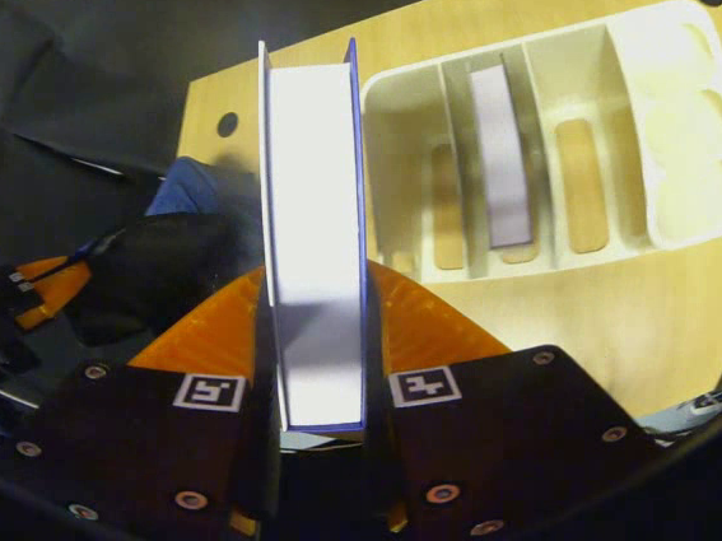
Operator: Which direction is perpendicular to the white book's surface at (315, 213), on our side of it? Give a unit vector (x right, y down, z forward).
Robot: x=0.09, y=0.14, z=-0.99
